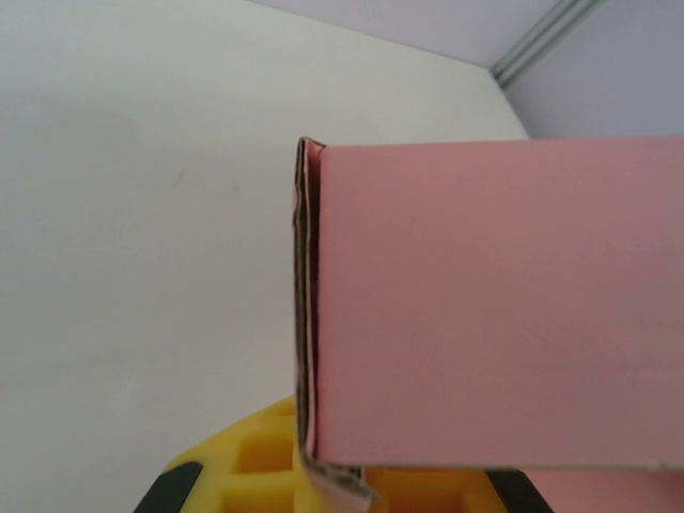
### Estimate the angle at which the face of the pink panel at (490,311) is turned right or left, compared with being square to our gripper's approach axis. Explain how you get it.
Normal (right, down, forward): (-0.02, -0.27, -0.96)
Fingers: (0.01, -0.44, 0.90)
Result: 1° left

